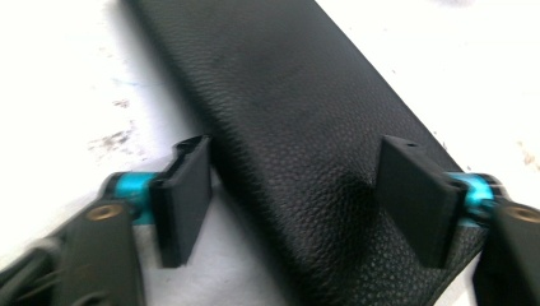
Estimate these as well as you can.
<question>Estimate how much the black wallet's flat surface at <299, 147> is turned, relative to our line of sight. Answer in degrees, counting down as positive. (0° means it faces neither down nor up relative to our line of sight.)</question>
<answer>-29</answer>
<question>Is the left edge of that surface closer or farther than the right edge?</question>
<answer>closer</answer>
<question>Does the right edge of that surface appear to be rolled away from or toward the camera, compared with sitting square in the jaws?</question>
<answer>away from the camera</answer>
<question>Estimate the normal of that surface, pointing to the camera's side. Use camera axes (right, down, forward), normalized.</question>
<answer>(0.26, -0.44, -0.86)</answer>
